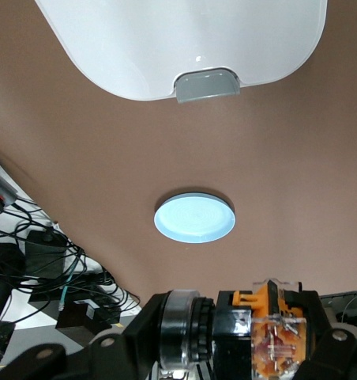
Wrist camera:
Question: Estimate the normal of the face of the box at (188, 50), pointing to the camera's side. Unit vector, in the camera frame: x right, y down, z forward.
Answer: (-0.05, 0.75, -0.66)

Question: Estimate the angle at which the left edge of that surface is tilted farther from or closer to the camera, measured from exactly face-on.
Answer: farther from the camera by 3 degrees

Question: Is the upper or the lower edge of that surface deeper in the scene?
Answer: the lower edge

